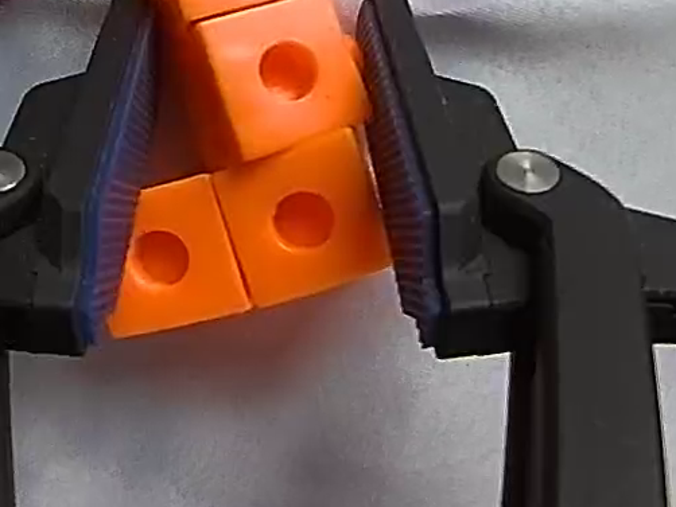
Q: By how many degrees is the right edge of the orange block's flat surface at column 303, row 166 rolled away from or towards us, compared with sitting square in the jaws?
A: away by 6°
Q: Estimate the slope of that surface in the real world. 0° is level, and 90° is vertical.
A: 9°
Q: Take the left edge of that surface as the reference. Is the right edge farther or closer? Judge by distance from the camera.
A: farther
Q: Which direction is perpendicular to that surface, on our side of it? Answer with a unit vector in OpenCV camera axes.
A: x=0.21, y=0.19, z=-0.96
